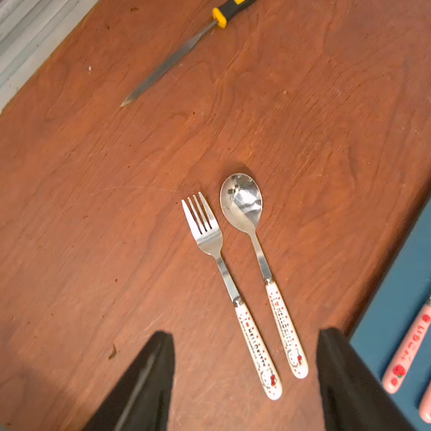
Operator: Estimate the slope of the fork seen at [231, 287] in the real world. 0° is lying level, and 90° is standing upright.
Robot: 3°.
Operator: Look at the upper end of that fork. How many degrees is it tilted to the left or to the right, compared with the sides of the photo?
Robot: 23° left.
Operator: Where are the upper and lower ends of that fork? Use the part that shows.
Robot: [191, 195] and [279, 397]
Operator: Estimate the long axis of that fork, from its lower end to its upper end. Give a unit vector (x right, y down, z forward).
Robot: x=-0.43, y=-0.90, z=-0.03
